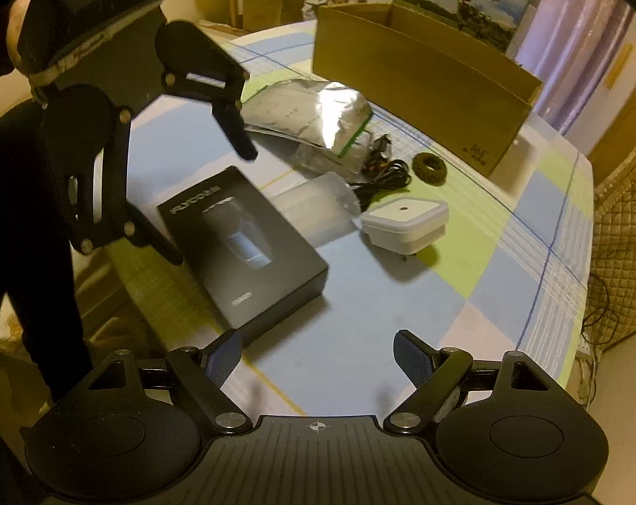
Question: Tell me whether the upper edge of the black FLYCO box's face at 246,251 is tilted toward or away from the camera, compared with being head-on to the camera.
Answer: Away.

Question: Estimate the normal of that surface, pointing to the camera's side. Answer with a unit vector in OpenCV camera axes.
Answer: x=0.11, y=-0.52, z=-0.85

